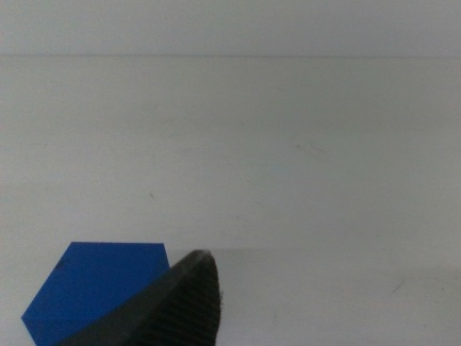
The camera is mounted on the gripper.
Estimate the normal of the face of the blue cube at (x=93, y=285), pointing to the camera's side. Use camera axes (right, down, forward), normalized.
[-0.12, -0.82, -0.56]
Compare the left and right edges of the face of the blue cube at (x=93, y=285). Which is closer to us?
Right.
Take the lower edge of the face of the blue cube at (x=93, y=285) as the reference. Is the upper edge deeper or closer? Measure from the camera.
Deeper.
